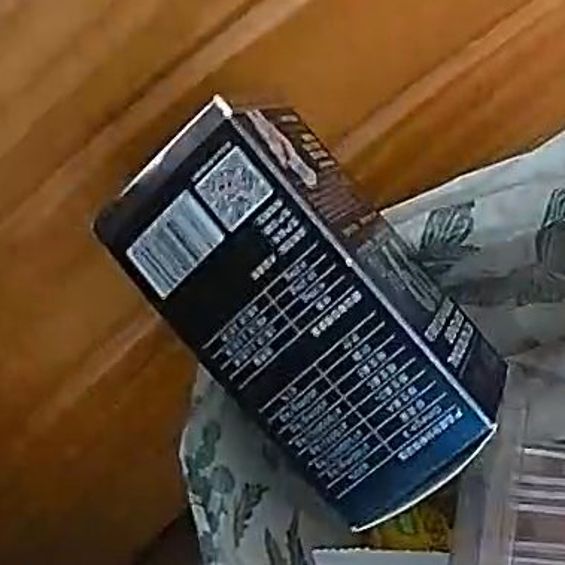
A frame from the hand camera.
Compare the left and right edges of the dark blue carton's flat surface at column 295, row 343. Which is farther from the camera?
The left edge

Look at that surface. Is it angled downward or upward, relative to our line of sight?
Downward

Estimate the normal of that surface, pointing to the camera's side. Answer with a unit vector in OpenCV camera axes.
x=-0.34, y=0.25, z=-0.91

